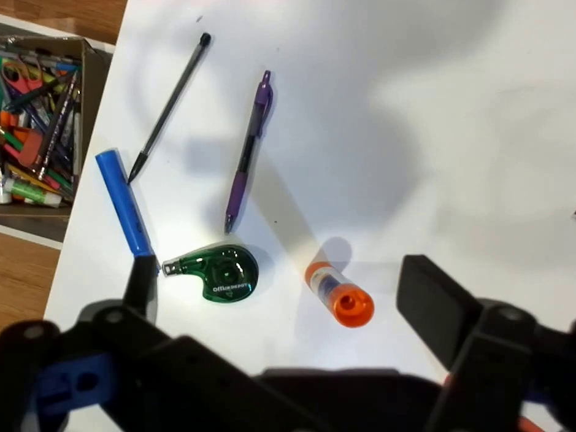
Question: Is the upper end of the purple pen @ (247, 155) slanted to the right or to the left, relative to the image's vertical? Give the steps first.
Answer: Ends: upper (270, 71); lower (225, 233)
Result: To the right

